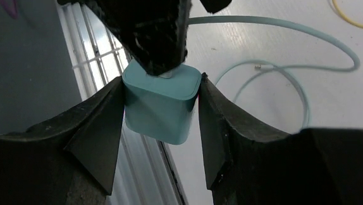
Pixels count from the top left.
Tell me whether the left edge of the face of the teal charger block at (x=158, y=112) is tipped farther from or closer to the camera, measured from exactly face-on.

Farther

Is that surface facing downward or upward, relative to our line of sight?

Down

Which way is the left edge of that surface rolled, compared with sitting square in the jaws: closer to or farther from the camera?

Farther

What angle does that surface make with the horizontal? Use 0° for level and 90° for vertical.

47 degrees

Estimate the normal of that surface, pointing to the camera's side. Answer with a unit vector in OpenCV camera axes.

x=-0.22, y=0.71, z=-0.67

